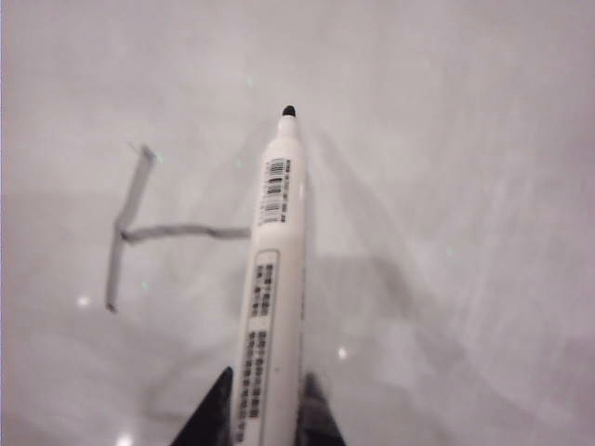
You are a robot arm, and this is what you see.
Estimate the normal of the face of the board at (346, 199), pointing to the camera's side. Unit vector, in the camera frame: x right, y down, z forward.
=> [-0.25, 0.31, -0.92]
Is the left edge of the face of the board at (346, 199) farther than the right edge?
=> Yes.
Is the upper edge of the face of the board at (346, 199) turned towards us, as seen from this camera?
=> Yes.
